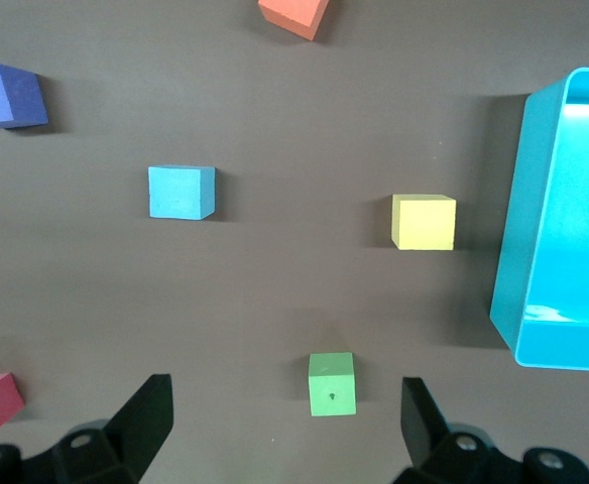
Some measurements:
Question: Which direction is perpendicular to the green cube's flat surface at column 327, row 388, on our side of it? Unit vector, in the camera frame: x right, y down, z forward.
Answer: [-0.10, 0.22, -0.97]

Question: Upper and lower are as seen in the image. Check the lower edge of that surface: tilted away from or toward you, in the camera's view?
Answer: Away from me

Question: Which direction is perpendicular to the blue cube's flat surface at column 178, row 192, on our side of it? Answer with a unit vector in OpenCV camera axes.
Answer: [-0.12, 0.19, -0.98]

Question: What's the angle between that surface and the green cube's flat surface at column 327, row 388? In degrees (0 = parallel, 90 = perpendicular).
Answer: 2°

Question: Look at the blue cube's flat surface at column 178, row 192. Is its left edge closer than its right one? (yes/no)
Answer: No

